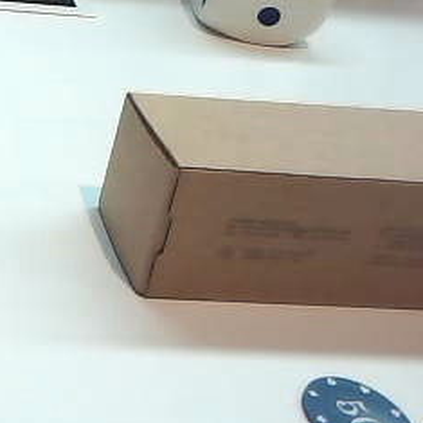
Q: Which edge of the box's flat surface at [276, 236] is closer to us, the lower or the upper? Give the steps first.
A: Normal (right, down, forward): [0.36, 0.55, -0.76]
Result: upper
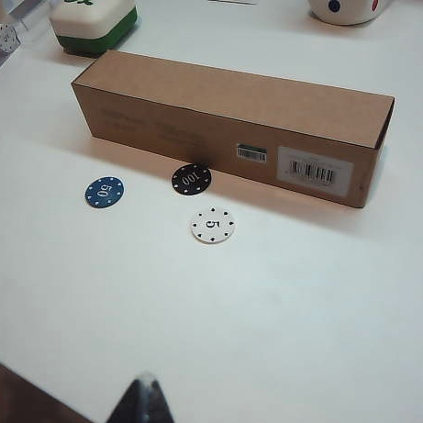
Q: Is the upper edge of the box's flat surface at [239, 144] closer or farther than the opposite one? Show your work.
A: Normal (right, down, forward): [-0.44, 0.70, -0.56]
Result: closer
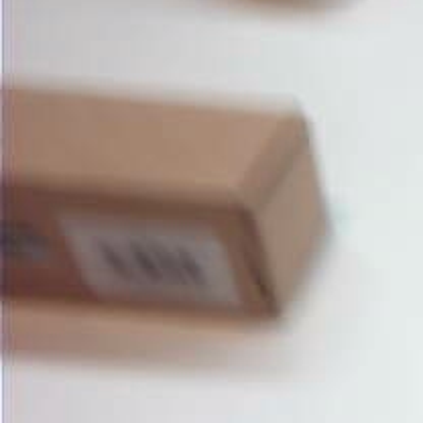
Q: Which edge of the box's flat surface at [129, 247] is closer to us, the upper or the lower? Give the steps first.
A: Normal (right, down, forward): [-0.38, 0.60, -0.70]
Result: upper
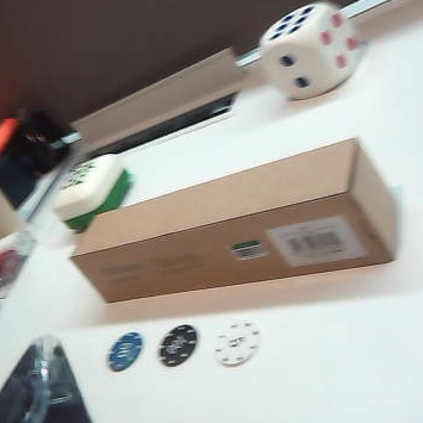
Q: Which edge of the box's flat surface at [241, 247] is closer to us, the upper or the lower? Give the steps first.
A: Normal (right, down, forward): [-0.30, 0.65, -0.70]
Result: upper
